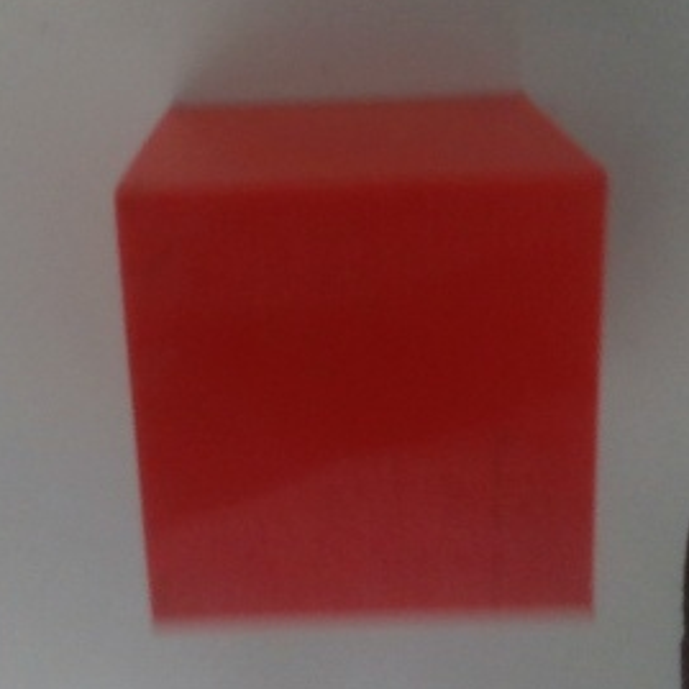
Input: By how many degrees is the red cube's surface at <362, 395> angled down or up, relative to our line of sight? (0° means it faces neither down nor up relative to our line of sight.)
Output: Down by 21 deg.
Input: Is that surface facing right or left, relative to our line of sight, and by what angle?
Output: Right by 4 deg.
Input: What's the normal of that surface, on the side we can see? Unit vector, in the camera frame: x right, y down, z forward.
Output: (0.05, 0.31, -0.95)
